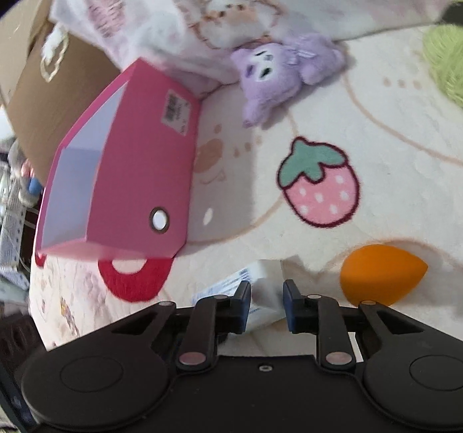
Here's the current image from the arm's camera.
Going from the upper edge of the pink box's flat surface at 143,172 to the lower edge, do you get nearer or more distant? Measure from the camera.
nearer

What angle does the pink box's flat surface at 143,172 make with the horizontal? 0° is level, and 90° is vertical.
88 degrees

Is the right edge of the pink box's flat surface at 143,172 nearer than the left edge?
no

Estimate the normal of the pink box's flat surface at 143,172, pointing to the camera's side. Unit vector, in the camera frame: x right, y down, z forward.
x=0.81, y=-0.12, z=-0.57

